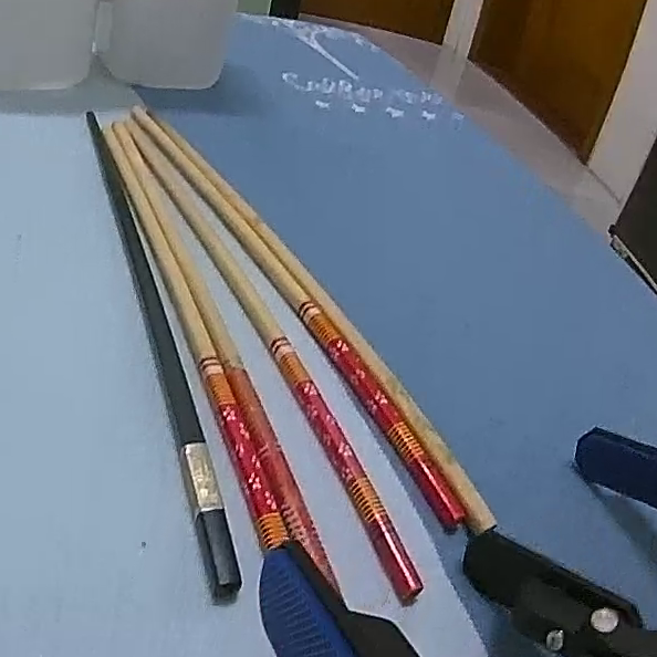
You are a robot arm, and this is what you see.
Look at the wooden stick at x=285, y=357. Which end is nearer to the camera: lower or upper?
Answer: Lower.
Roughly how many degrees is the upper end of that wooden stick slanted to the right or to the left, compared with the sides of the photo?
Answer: Left by 31°.
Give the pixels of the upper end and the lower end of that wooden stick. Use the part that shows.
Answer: x=132, y=126 and x=415, y=599
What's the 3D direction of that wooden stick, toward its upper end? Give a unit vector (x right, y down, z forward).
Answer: (-0.48, -0.68, 0.56)
